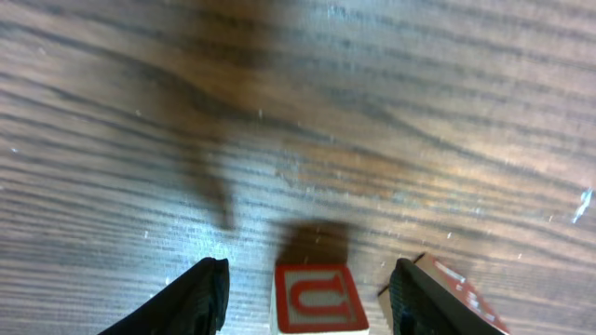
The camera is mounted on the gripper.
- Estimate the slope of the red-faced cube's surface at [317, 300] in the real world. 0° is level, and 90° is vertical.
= 89 degrees
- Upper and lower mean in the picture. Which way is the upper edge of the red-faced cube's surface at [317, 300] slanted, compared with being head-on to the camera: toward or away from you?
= Away
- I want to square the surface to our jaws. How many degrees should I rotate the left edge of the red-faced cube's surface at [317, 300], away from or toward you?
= Turn it away from me by 3 degrees
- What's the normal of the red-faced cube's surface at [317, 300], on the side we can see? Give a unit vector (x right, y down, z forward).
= [0.05, -0.91, -0.42]
